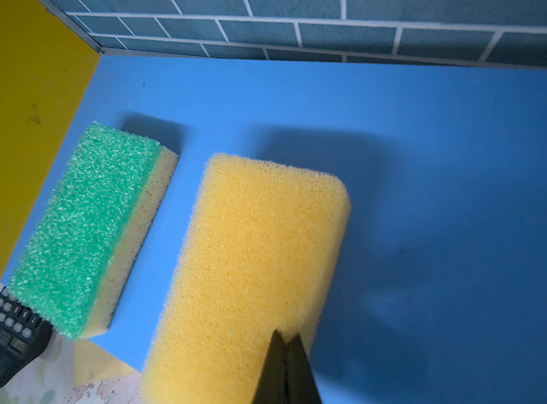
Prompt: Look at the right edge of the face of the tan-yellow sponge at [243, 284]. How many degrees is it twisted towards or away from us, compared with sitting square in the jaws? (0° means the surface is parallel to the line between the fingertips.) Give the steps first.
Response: Normal (right, down, forward): x=-0.24, y=-0.28, z=-0.93
Line between the fingertips: x=1.00, y=0.00, z=-0.03
Result: 12° towards us

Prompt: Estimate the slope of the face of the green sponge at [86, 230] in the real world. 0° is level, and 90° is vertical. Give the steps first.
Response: Normal (right, down, forward): x=-0.30, y=-0.26, z=-0.92
Up: x=-0.30, y=-0.27, z=-0.91
Result: 1°

